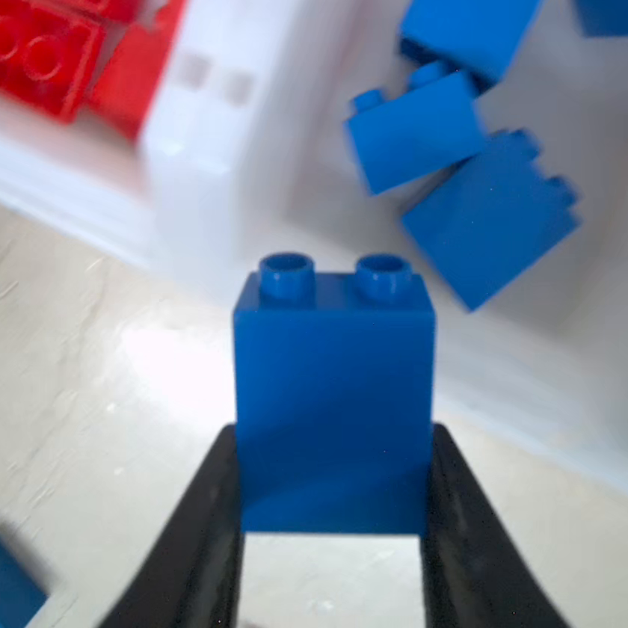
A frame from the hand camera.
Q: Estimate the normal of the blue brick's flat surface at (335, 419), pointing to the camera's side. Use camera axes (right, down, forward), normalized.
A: (-0.05, 0.40, -0.92)
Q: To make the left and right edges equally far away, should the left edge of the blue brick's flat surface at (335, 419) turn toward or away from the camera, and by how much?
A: Turn it 1° toward the camera.
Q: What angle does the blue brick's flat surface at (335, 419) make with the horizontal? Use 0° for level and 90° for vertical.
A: 10°.
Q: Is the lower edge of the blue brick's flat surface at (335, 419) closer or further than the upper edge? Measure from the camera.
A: Further.
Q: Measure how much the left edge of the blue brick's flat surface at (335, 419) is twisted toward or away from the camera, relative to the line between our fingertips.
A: 1° away from the camera.
